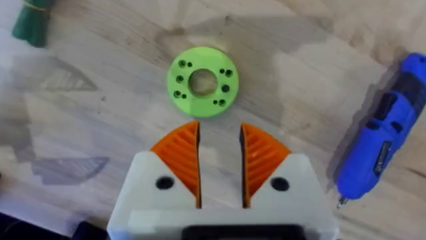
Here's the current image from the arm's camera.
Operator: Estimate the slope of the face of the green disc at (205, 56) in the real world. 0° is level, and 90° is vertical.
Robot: 2°
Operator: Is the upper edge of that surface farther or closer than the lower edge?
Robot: closer
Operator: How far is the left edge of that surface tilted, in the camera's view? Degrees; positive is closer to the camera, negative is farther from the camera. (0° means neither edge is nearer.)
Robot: -2
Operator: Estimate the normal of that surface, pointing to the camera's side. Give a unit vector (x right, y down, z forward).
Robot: (-0.01, 0.39, -0.92)
